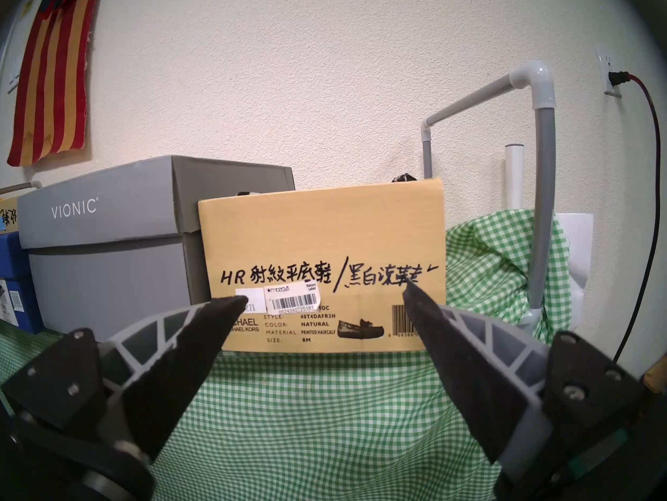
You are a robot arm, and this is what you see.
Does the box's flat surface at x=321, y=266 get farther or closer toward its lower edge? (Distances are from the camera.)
Farther.
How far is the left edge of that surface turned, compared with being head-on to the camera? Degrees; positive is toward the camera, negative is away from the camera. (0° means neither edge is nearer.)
-5
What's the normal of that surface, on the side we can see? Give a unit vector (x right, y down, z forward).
x=-0.04, y=0.20, z=-0.98
